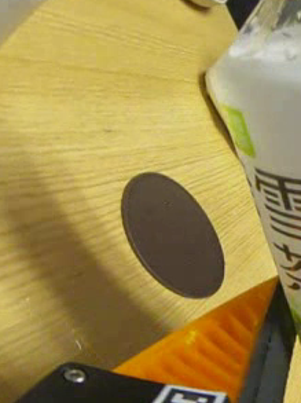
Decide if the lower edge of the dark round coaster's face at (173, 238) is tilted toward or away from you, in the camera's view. toward
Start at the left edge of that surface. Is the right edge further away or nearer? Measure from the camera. further away
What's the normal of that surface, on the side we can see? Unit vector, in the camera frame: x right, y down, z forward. x=0.62, y=-0.40, z=-0.67
